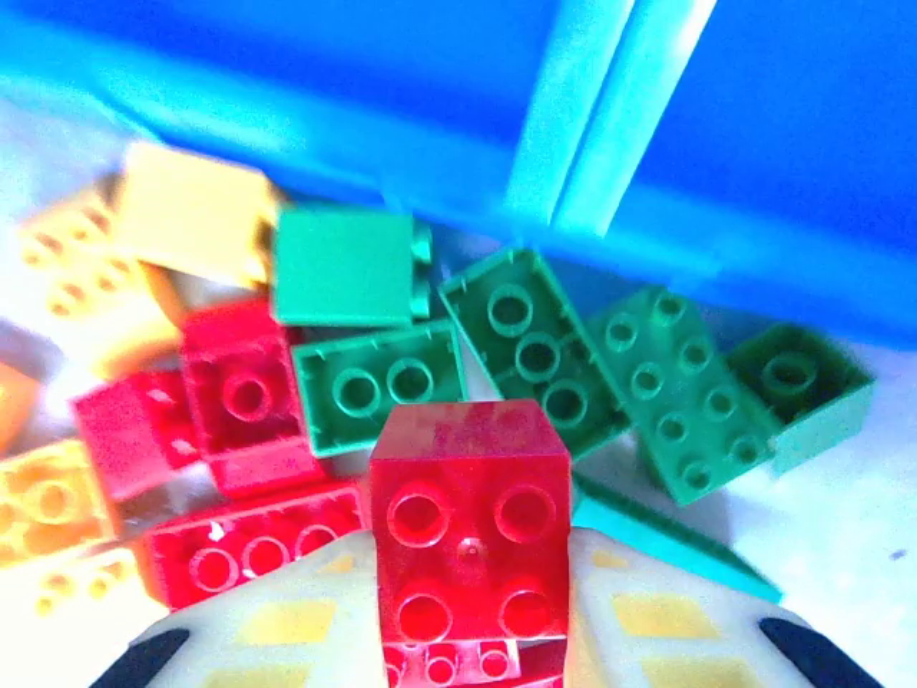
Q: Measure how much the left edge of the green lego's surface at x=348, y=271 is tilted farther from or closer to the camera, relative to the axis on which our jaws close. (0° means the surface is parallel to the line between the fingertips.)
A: Closer by 1 degree
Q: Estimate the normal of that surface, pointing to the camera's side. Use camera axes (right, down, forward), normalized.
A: [-0.01, -0.02, -1.00]
